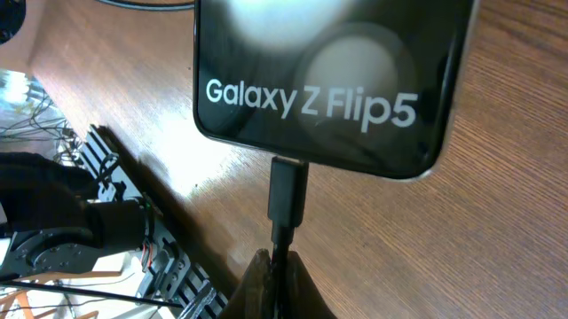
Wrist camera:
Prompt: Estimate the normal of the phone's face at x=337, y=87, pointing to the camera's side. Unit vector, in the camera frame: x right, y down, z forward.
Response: (-0.44, 0.16, -0.88)

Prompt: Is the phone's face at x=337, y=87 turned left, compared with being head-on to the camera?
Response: Yes.

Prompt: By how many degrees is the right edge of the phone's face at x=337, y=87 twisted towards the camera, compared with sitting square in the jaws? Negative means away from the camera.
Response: 26

